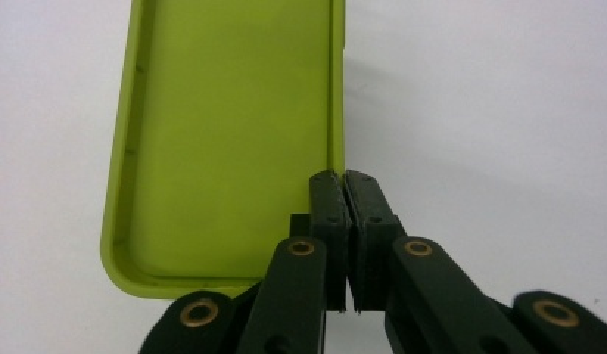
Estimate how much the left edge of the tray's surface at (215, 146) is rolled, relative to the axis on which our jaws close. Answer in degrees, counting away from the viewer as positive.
0
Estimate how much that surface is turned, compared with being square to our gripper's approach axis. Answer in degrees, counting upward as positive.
23
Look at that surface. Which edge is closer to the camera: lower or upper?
Lower
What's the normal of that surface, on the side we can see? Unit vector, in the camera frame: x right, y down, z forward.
[-0.01, -0.08, -1.00]
